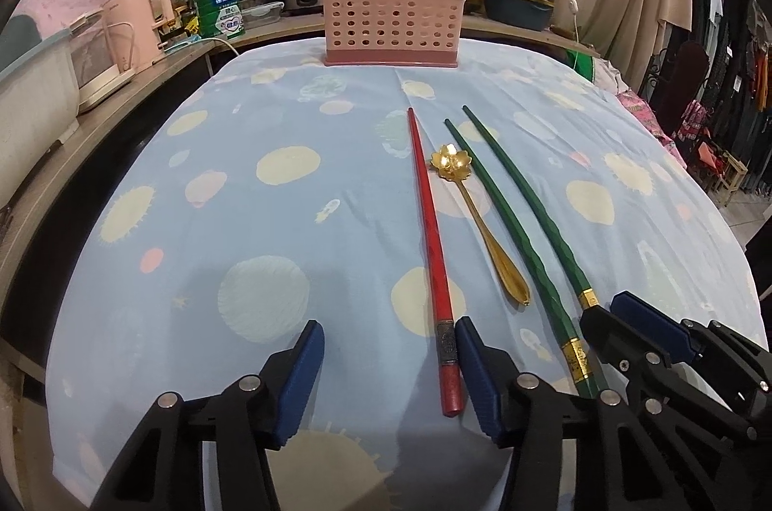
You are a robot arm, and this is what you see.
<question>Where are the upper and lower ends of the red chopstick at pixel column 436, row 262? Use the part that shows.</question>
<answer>column 409, row 107 and column 453, row 416</answer>
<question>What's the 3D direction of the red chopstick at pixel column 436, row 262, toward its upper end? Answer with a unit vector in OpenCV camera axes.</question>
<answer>x=-0.02, y=-0.80, z=0.60</answer>
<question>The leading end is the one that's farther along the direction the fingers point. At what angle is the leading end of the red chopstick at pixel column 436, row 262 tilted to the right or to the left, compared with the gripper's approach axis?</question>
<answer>1° left</answer>
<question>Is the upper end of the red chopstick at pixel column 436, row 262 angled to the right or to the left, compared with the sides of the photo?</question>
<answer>Left</answer>
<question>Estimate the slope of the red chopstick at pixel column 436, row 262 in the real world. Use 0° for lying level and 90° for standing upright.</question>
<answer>1°</answer>
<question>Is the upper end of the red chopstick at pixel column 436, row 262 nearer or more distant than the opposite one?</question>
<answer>More distant</answer>
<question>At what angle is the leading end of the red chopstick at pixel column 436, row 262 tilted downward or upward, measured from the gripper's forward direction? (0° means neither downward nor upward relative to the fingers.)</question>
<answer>36° up</answer>
